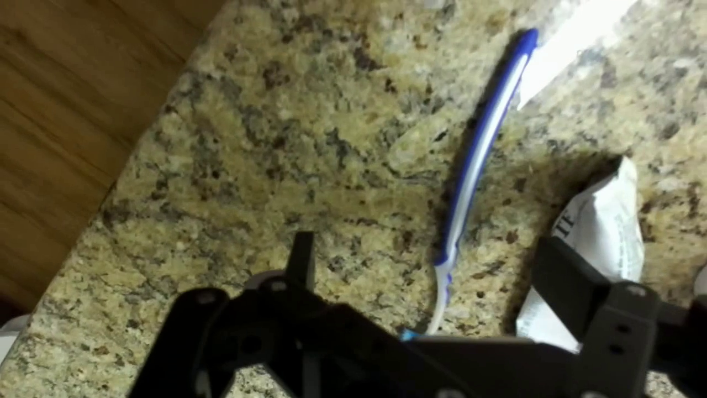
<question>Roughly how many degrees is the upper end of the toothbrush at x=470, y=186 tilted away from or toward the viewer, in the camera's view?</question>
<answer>toward the viewer by 21 degrees</answer>
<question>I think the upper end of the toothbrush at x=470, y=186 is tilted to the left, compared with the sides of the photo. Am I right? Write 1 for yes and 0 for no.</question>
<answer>0</answer>
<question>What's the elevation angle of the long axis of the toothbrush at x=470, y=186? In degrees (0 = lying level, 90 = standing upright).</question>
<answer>2 degrees</answer>
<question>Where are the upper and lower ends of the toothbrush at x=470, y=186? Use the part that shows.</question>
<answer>x=521, y=26 and x=424, y=332</answer>
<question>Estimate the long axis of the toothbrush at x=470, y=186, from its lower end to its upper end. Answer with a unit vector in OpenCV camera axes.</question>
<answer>x=0.17, y=-0.90, z=-0.40</answer>
